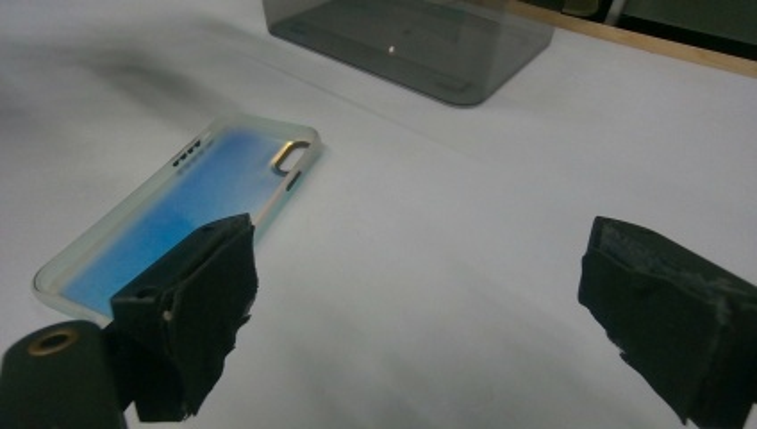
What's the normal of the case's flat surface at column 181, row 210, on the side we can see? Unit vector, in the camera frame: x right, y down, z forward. x=0.02, y=-0.67, z=-0.74
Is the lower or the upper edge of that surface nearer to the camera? Lower
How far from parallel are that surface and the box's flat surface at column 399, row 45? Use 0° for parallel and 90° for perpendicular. 89 degrees
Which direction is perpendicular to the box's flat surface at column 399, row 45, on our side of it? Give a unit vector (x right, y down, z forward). x=-0.62, y=0.56, z=-0.55
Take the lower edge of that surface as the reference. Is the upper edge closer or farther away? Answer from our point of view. Closer
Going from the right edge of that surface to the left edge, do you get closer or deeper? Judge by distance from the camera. Deeper
